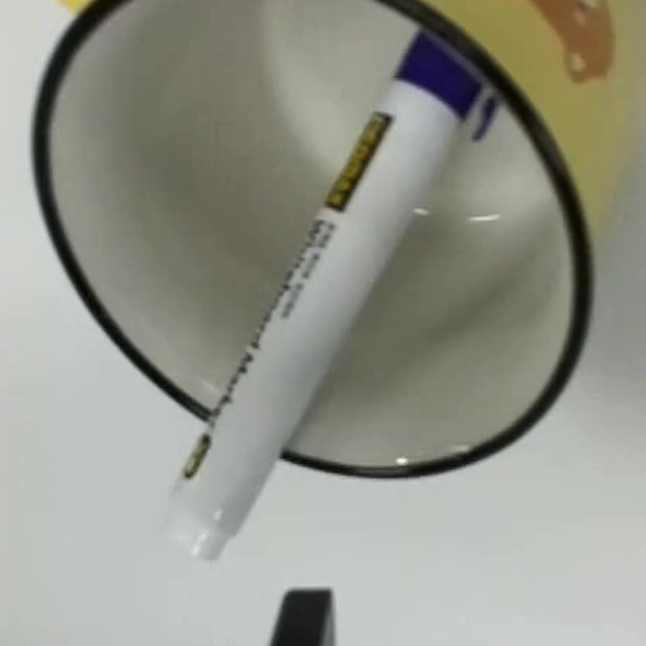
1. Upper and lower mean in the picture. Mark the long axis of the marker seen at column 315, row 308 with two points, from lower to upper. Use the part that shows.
column 186, row 551 and column 452, row 50
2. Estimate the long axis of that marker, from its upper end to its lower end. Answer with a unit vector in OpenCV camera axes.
[-0.46, 0.86, -0.22]
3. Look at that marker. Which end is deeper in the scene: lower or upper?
The upper end
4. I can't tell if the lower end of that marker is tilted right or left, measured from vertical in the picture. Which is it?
Left
